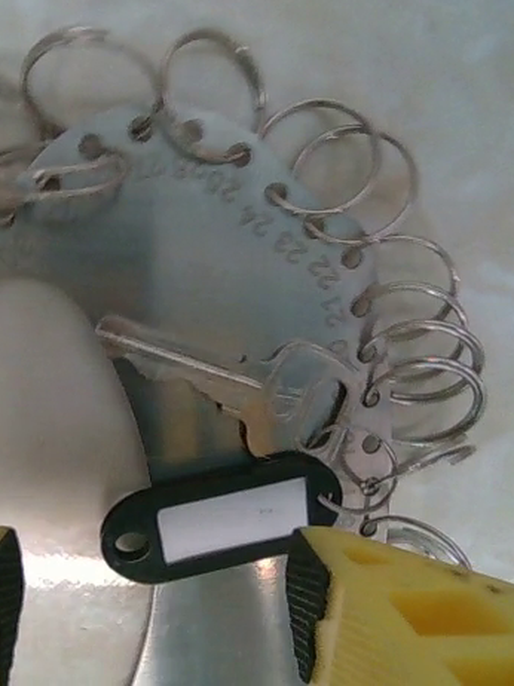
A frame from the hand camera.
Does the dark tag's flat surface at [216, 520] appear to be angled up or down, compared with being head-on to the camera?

down

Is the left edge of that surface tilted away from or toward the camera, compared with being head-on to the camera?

toward

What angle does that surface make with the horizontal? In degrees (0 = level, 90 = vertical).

2°

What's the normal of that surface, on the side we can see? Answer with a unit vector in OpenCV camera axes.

[0.34, 0.15, -0.93]

